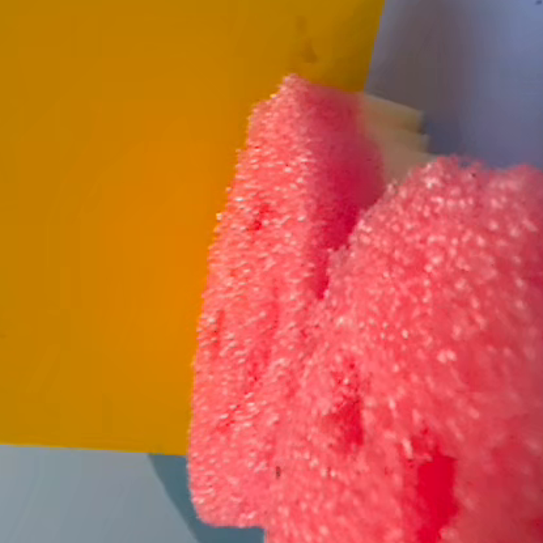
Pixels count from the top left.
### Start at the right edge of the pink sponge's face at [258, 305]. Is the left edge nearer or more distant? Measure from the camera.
more distant

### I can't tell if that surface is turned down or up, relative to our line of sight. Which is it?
up

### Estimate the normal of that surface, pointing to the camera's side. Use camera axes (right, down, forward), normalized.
(-0.94, -0.15, -0.30)

